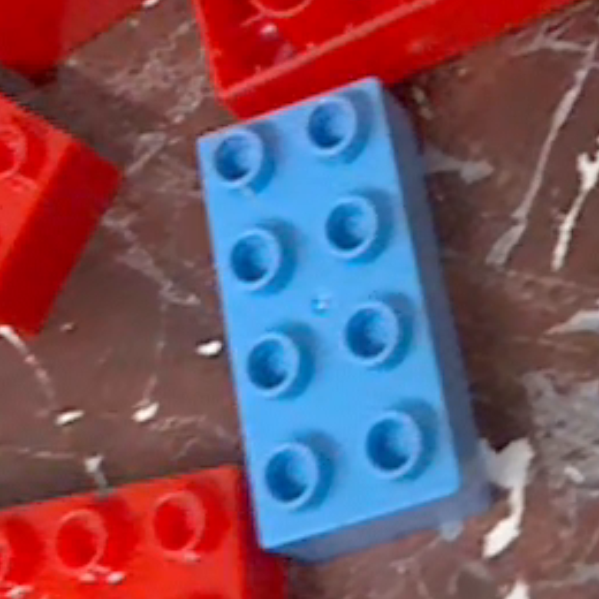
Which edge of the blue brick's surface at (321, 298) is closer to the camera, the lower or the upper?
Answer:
the lower edge
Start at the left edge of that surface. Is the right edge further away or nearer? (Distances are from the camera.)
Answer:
nearer
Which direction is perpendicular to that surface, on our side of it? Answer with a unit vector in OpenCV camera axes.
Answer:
(-0.36, -0.23, -0.90)
